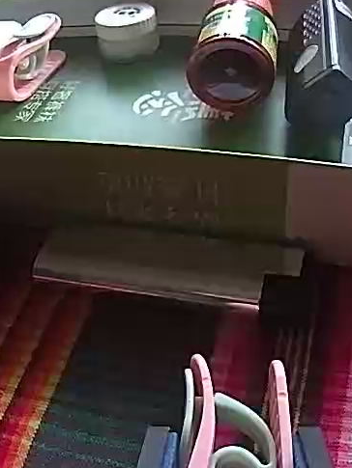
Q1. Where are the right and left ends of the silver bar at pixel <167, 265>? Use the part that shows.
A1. <300, 282> and <35, 248>

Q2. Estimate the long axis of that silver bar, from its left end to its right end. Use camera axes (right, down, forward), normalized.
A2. x=0.95, y=0.11, z=-0.28

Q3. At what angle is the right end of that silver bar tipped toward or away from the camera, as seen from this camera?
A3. Toward by 18°

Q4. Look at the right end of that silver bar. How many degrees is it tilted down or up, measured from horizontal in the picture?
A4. Down by 7°

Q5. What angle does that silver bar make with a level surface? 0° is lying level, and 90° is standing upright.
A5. 1°

